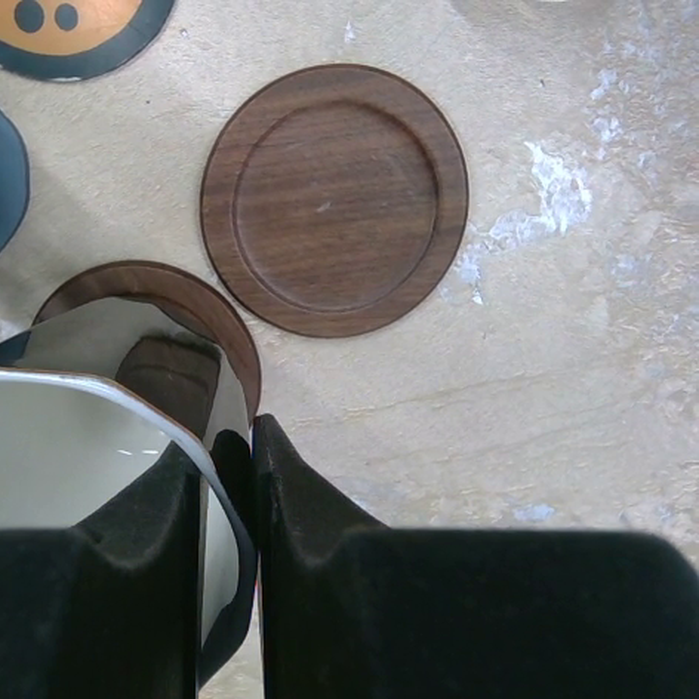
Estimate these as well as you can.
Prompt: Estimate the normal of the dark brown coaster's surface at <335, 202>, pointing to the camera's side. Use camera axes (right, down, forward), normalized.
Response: x=0.13, y=0.29, z=-0.95

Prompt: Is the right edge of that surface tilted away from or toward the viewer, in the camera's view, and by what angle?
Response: away by 6 degrees

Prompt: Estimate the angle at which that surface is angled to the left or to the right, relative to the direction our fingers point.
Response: left by 4 degrees

